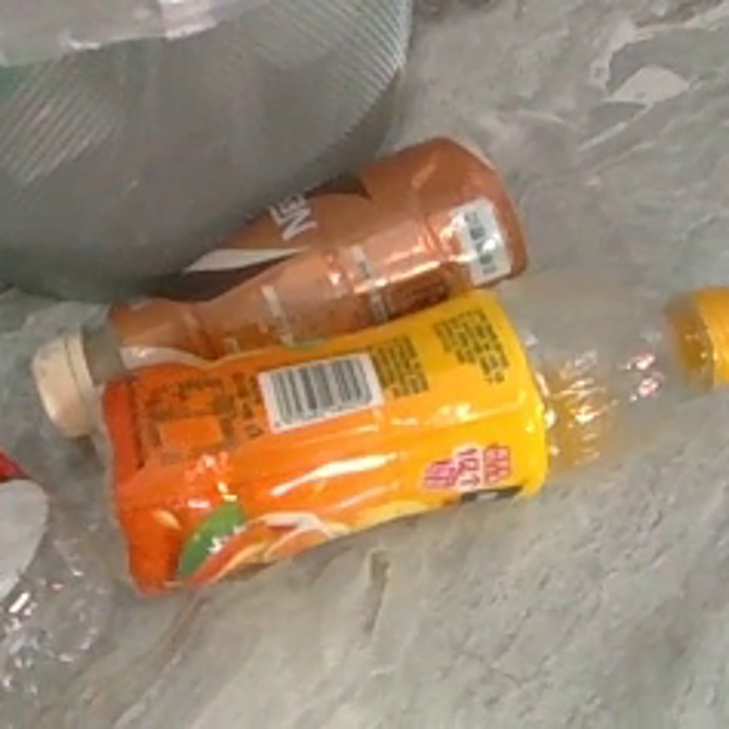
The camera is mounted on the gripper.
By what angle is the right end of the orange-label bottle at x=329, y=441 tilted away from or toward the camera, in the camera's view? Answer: Away from the camera by 7 deg
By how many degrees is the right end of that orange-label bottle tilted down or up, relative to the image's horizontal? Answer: Up by 15 deg
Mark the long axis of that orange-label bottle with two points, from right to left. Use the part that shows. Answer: x=538, y=383 and x=113, y=501
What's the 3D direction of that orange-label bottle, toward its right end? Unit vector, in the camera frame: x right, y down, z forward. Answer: [0.96, -0.24, 0.16]
